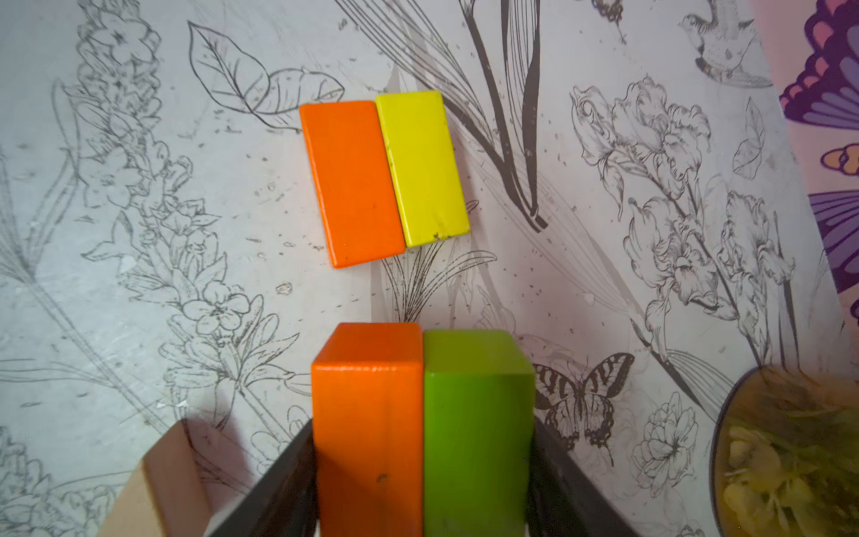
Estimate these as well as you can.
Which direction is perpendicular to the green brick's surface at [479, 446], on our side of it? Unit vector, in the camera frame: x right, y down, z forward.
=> x=0.01, y=0.16, z=-0.99
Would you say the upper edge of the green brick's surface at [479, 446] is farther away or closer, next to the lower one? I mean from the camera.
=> closer
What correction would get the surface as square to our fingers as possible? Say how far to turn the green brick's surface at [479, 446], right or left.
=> 0 degrees
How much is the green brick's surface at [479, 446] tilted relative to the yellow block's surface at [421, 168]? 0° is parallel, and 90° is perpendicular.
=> 20 degrees
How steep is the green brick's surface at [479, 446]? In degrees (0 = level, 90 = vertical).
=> 21 degrees
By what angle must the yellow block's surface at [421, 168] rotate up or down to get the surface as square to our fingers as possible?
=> turn it down by 30 degrees
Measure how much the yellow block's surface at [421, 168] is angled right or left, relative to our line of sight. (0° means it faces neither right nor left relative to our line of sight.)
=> right by 17 degrees
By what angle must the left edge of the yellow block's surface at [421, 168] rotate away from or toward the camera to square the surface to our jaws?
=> turn it away from the camera by 17 degrees
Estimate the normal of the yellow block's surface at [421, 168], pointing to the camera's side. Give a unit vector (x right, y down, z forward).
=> x=0.30, y=-0.03, z=-0.95
